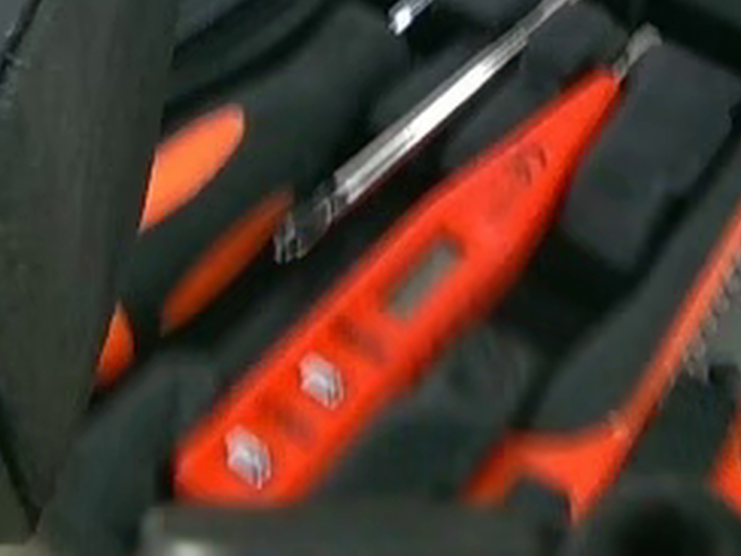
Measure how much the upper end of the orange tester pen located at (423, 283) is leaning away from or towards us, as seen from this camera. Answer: Away from us by 36 degrees
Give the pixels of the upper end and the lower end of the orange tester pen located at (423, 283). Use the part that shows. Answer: (619, 79) and (199, 515)
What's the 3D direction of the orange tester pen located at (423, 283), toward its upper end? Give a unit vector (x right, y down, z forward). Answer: x=0.62, y=-0.58, z=0.54
